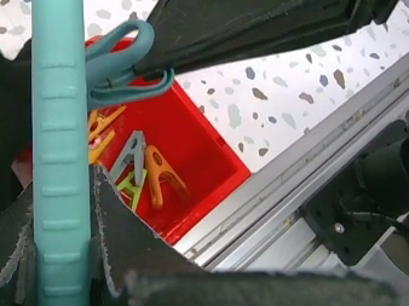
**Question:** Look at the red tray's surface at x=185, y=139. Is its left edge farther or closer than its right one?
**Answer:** Farther

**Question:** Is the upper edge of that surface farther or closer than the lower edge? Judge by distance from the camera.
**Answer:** Closer

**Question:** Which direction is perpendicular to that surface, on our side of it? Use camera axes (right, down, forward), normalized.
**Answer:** (-0.62, 0.48, -0.62)

